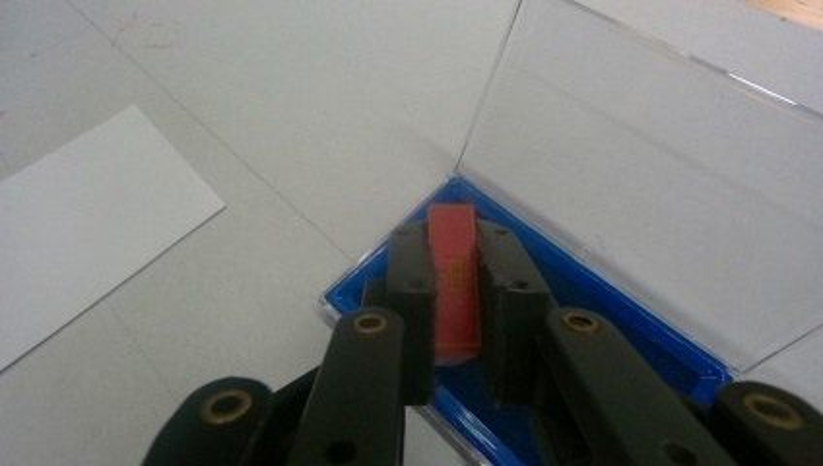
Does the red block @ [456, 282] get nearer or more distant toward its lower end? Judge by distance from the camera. Nearer.
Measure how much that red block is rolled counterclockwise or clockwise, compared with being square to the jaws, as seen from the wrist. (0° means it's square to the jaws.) Counterclockwise by 2°.
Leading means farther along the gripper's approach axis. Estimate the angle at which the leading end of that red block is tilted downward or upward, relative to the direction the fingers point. Upward by 47°.
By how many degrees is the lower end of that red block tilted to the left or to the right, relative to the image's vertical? To the right by 4°.
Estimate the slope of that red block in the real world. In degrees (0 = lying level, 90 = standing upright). 3°.
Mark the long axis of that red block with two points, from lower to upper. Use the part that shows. [462, 363] and [451, 203]
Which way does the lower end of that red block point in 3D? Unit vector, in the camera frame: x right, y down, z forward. (0.02, 0.90, -0.43)
